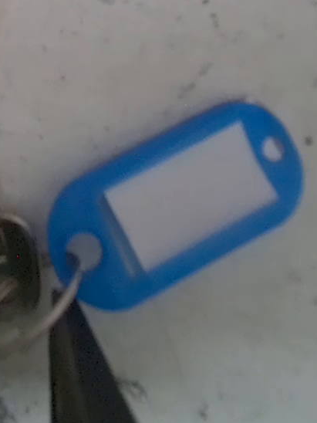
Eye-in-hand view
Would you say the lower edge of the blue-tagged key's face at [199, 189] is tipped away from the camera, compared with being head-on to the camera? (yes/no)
yes

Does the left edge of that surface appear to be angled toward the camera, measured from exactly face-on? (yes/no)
yes

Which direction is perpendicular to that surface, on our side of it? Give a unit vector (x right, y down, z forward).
(0.34, 0.46, -0.82)

